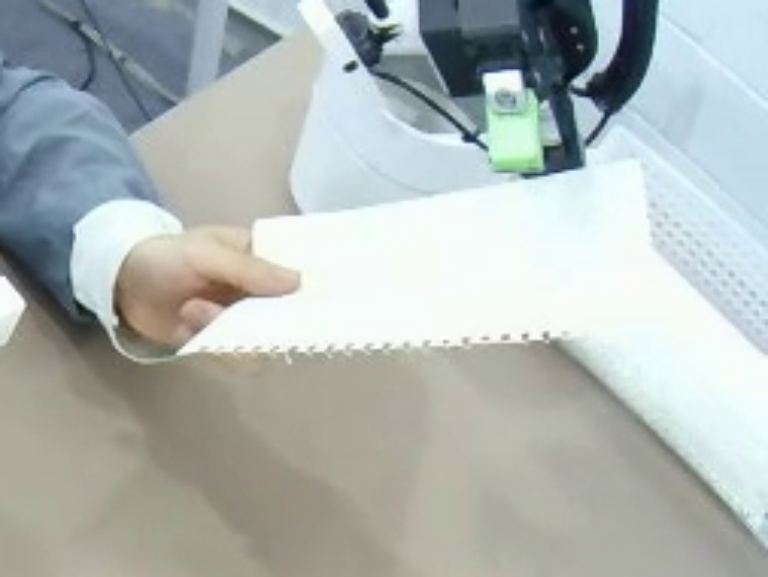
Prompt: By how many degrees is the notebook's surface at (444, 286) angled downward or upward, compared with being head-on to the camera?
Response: upward by 49°

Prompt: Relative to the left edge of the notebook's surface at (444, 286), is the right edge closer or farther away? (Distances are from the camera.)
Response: closer

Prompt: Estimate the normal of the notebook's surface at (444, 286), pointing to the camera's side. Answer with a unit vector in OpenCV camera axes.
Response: [-0.36, -0.71, -0.61]

